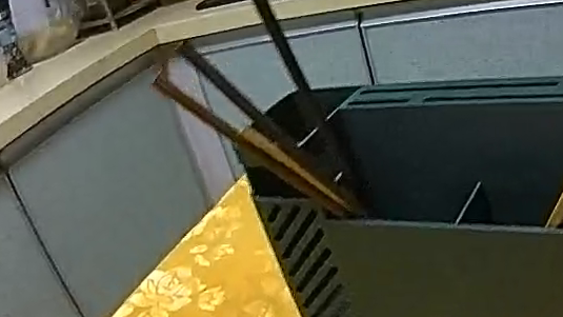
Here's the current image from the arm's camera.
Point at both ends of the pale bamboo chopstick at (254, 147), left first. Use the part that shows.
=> (154, 79) and (357, 213)
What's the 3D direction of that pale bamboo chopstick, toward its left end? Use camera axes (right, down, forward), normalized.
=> (-0.83, -0.54, -0.16)
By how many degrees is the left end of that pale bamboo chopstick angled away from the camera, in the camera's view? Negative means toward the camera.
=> -7
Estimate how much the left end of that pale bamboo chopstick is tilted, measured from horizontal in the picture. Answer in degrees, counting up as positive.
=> 34
